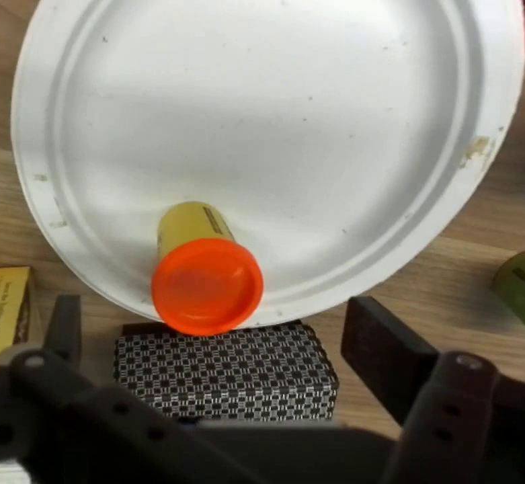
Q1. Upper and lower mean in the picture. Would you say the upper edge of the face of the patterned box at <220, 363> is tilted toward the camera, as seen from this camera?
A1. nope

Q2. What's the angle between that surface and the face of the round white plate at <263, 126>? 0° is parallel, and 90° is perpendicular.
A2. 90°

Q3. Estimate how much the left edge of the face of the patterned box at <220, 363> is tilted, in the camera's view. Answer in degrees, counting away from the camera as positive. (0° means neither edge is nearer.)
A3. -3

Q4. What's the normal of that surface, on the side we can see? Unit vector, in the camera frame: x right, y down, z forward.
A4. [0.07, -0.84, -0.54]

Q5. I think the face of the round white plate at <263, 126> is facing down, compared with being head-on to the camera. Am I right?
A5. yep

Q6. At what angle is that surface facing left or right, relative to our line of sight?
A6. 15° right

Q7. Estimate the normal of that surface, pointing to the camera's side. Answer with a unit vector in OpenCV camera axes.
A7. [0.23, 0.54, -0.81]

